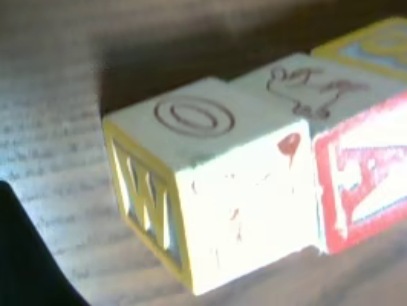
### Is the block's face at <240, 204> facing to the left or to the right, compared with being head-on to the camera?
To the right

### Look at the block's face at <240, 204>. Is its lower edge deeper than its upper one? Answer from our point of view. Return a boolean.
True

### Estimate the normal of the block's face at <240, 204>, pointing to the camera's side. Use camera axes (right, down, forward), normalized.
(0.56, 0.39, -0.73)

